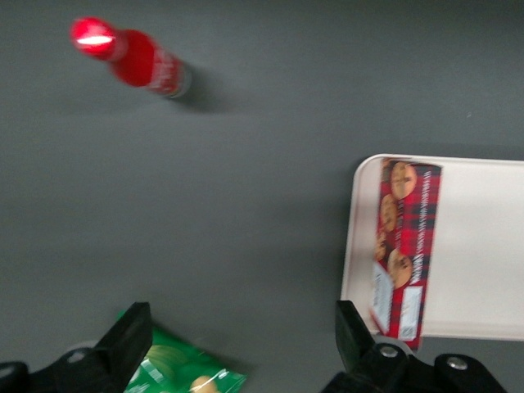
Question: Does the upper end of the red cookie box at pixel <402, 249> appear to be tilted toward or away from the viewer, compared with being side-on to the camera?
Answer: Toward the viewer.

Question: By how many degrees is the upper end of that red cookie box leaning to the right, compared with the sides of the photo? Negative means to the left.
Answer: 6

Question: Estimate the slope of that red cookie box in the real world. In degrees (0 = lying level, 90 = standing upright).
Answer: 3 deg.

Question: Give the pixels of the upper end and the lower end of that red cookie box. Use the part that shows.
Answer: <411, 160> and <392, 343>

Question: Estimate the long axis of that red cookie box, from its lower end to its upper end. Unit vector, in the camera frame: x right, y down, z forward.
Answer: x=0.03, y=-0.99, z=-0.14

